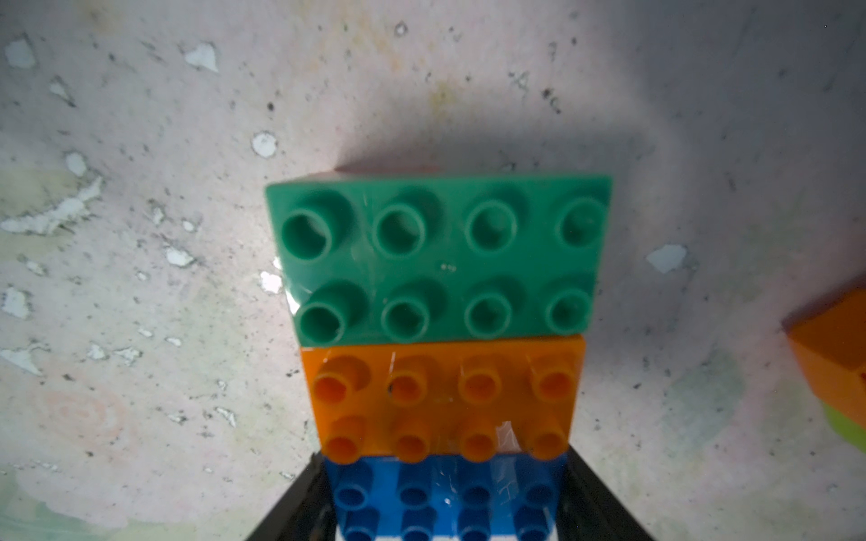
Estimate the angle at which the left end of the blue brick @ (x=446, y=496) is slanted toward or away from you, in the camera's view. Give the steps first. Ends: left (x=319, y=497); right (x=575, y=495)
Axis, right to left (right, down, forward): (-1.00, 0.03, 0.03)
Result: 0°.
